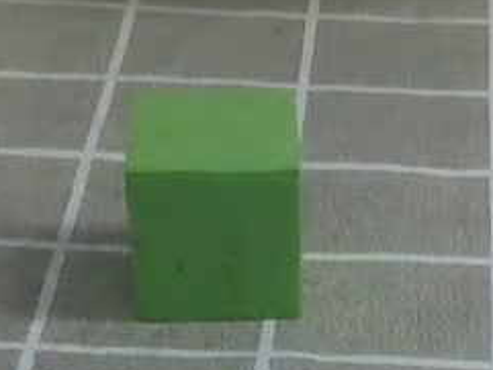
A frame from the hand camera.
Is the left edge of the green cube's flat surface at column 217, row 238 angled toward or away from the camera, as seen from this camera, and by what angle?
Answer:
1° away
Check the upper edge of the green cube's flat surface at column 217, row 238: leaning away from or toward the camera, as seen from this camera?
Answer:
Toward
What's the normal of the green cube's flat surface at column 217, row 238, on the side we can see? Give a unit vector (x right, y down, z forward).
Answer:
[-0.01, 0.45, -0.89]
